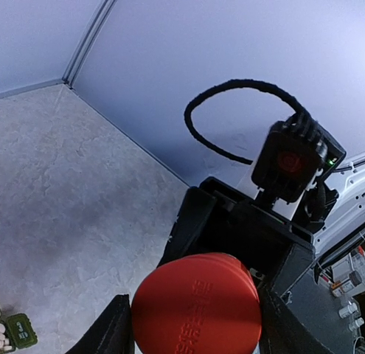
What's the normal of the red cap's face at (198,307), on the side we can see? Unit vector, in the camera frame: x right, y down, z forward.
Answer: [-0.15, -0.36, -0.92]
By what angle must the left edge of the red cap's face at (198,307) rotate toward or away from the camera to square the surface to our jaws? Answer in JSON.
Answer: {"turn": "toward", "degrees": 6}
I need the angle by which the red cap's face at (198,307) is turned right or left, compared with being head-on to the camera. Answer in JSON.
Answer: {"direction": "left", "degrees": 5}
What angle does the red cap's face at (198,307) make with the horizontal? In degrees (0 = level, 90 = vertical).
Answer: 51 deg
